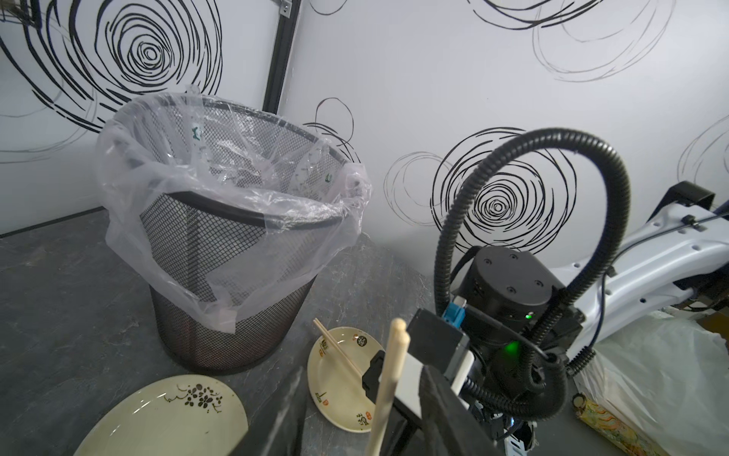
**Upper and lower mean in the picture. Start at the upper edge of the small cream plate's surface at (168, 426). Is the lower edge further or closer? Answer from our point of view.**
closer

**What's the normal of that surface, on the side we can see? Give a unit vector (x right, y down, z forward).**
(0.44, -0.75, -0.50)

